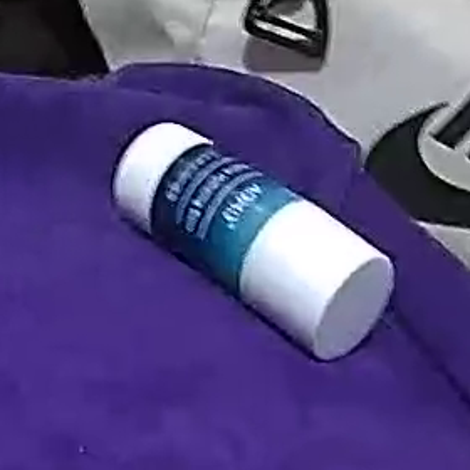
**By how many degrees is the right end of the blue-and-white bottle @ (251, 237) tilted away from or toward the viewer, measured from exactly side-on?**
Toward by 27 deg

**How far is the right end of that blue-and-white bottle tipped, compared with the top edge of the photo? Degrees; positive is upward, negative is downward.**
-37

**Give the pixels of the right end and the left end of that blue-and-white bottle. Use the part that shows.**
(370, 335) and (125, 148)

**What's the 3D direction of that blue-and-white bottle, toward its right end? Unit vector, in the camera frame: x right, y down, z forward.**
(0.71, 0.54, -0.45)

